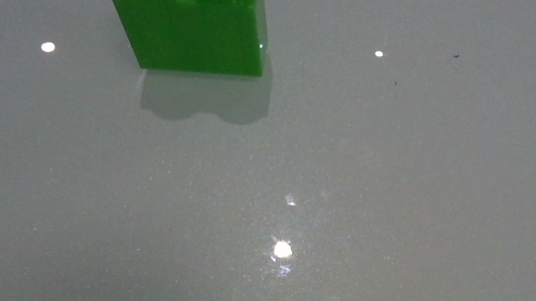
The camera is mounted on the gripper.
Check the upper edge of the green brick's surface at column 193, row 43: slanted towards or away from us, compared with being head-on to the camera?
towards
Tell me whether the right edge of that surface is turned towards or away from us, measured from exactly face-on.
towards
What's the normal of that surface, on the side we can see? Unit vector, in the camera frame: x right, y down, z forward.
x=-0.10, y=0.77, z=-0.63
